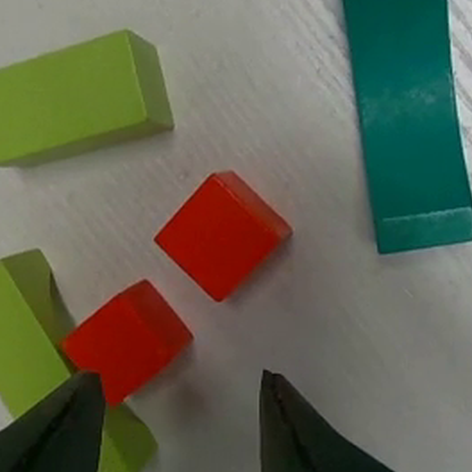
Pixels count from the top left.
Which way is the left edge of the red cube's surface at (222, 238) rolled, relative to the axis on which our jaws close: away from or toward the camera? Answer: away from the camera
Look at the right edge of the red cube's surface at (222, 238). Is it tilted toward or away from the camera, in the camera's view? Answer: toward the camera
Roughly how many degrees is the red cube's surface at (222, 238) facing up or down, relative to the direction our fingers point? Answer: up by 39°
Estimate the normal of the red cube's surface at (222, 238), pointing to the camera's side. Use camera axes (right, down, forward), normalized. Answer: x=-0.17, y=0.09, z=-0.98
